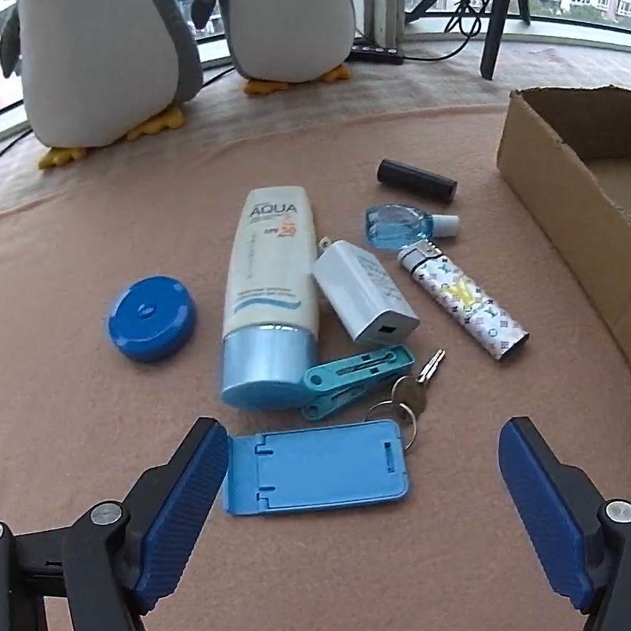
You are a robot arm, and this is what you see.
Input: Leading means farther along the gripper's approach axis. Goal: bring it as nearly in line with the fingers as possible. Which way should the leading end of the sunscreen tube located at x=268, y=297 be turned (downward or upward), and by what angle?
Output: turn it downward by 37°
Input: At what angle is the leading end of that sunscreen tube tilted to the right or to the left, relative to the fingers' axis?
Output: to the left by 6°
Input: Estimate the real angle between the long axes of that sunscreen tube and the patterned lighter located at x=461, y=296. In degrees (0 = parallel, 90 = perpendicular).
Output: 30°
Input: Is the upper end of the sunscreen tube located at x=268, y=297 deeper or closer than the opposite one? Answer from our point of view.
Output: deeper
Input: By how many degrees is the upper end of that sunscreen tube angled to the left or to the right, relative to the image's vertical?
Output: to the right by 3°
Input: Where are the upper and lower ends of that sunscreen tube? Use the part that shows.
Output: x=277, y=184 and x=263, y=410
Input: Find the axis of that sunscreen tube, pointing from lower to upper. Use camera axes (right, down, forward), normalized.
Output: [-0.02, -0.80, 0.60]
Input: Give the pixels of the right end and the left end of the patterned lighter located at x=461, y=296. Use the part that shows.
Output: x=515, y=350 and x=406, y=244
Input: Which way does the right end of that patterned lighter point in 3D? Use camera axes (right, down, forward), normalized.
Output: [0.53, 0.67, -0.53]
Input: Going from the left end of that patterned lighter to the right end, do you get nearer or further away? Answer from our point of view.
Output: nearer
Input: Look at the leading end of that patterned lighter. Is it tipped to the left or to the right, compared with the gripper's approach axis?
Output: to the left
